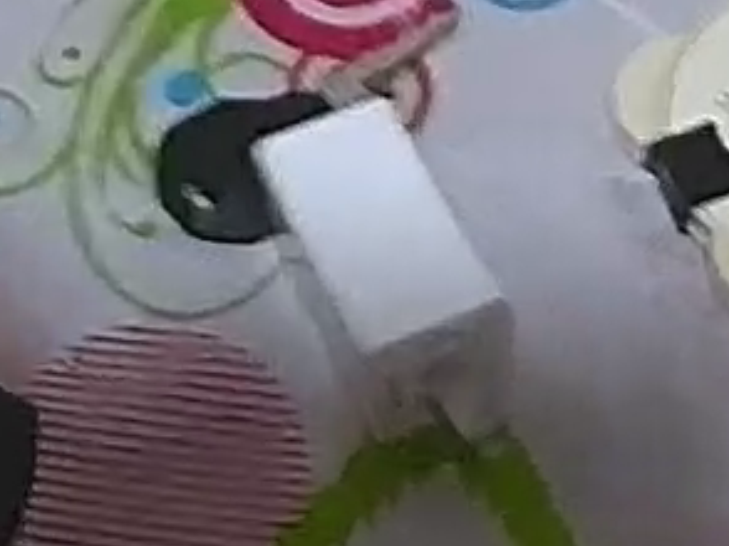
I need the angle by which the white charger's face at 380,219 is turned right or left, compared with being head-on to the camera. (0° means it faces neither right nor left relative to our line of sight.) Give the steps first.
Normal (right, down, forward): x=-0.10, y=-0.46, z=-0.88
Result: 6° left
